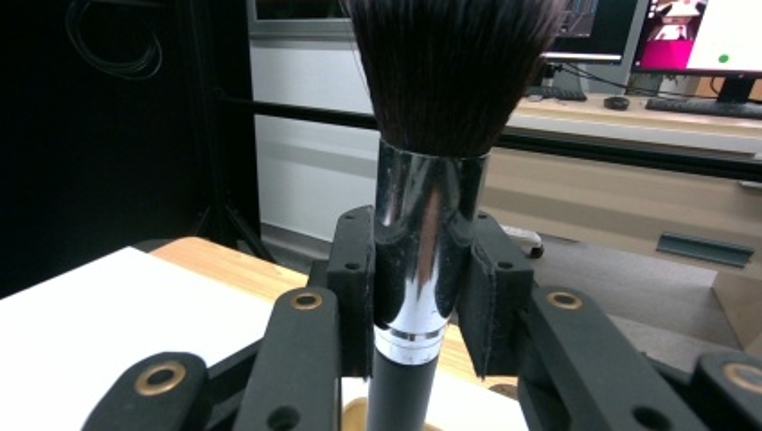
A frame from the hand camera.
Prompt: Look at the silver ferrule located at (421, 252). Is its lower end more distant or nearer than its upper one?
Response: more distant

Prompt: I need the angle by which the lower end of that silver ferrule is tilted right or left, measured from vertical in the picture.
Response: left by 7 deg

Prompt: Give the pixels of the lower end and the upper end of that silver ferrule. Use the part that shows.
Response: (407, 363) and (433, 145)

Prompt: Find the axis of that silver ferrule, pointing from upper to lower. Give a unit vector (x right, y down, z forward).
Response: (-0.05, 0.89, 0.45)

